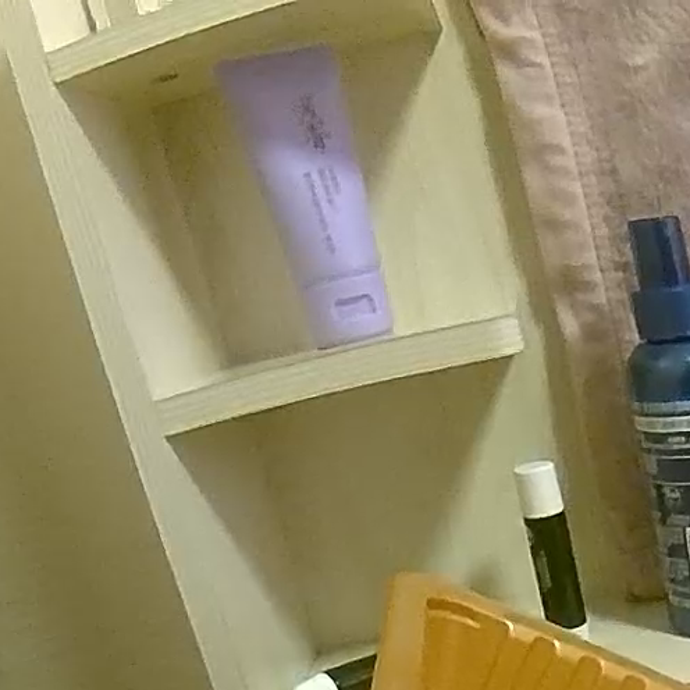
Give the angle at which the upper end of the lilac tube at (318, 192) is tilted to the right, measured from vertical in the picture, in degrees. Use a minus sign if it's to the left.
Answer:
-17
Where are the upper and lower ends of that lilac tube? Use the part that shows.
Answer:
(273, 47) and (361, 339)
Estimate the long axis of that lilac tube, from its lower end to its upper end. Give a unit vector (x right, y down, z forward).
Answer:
x=-0.27, y=-0.96, z=0.04
